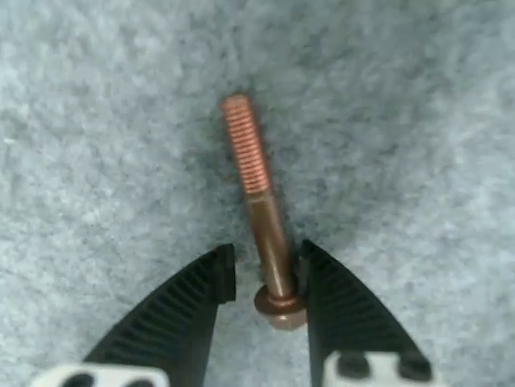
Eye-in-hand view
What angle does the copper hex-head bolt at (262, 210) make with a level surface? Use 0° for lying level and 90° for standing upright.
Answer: 11 degrees.
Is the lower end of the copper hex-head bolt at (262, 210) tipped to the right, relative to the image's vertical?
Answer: Yes.
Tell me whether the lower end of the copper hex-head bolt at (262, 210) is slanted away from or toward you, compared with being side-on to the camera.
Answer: Away.
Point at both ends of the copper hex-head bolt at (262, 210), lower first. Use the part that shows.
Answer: (290, 329) and (235, 94)
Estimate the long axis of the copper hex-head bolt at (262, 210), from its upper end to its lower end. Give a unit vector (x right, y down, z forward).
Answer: x=0.22, y=0.95, z=0.21
